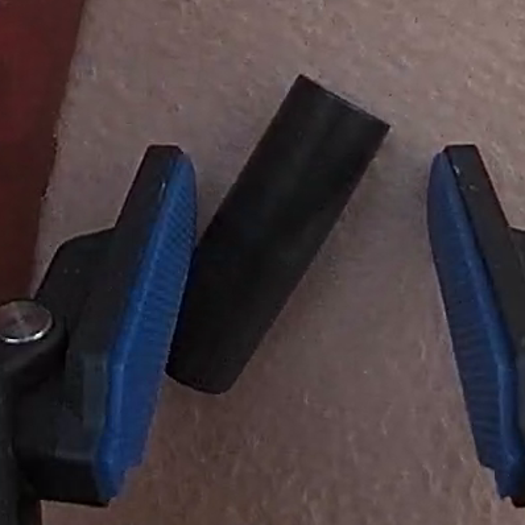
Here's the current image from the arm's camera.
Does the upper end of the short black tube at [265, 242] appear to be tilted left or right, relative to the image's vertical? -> right
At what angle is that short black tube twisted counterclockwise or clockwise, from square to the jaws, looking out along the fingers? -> 29 degrees clockwise
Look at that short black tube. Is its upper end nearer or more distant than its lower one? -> nearer
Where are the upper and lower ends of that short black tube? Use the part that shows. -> [343, 95] and [184, 387]
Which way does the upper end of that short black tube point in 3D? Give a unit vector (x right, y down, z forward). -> (0.46, -0.85, -0.27)
